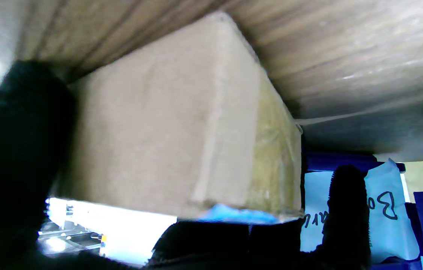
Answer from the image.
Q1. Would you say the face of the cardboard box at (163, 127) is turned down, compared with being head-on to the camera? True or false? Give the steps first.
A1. Normal (right, down, forward): x=-0.56, y=-0.15, z=-0.81
Result: false

